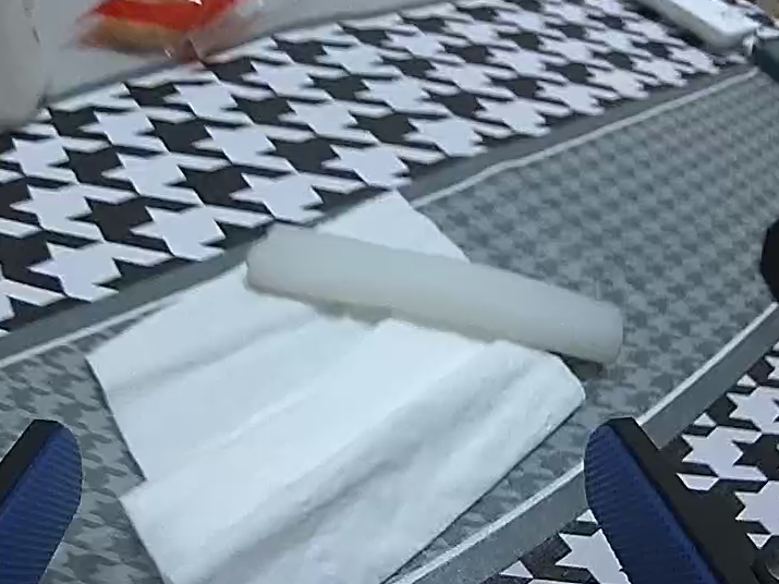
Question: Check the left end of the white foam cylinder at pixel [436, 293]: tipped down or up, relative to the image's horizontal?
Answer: up

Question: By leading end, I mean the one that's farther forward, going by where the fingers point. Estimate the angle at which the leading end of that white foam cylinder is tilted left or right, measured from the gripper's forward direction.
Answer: left by 74 degrees

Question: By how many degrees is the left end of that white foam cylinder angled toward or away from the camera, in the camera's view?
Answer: away by 3 degrees

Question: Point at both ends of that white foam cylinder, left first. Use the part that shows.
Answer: [249, 250] and [624, 334]

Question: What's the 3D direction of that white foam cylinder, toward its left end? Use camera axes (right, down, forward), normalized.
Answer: (-0.97, -0.22, 0.12)

